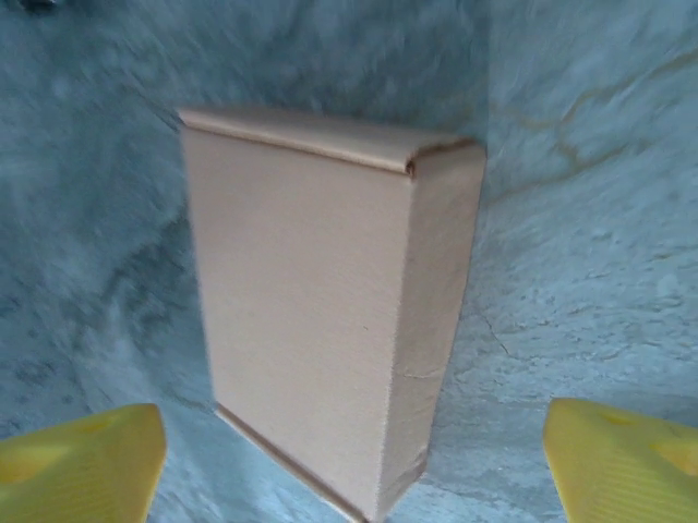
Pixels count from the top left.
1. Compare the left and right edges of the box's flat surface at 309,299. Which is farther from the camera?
Left.
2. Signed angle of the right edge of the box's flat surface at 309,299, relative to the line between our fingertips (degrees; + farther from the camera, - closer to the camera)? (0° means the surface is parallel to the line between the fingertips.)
-37
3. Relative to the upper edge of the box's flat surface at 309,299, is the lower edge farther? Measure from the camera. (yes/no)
Yes.
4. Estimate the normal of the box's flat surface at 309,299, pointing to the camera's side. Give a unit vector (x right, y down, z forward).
(-0.61, 0.33, -0.73)
